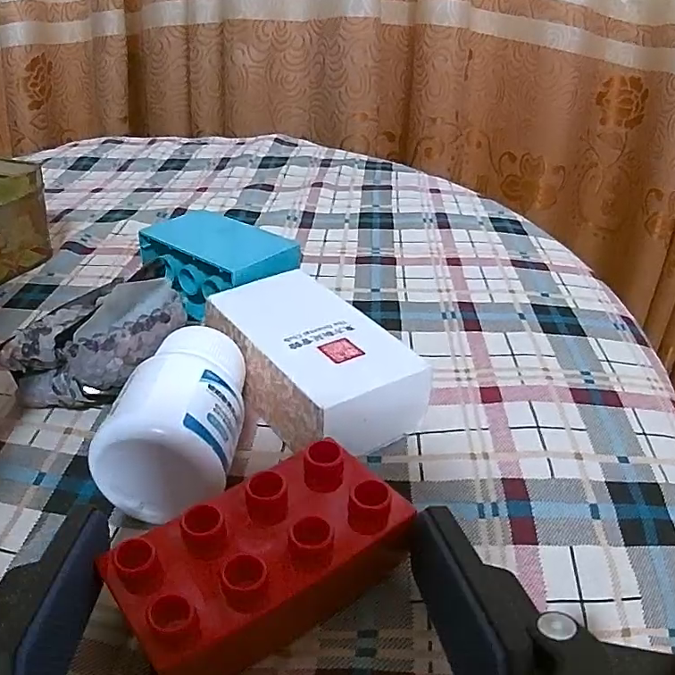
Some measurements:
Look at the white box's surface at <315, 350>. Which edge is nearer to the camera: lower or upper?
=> the lower edge
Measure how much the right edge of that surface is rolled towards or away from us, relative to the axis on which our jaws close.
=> 3° towards us
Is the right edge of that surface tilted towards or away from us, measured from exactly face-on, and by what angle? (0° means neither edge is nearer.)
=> 1° away from us
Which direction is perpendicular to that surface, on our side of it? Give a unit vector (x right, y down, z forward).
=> [0.03, -0.84, -0.54]
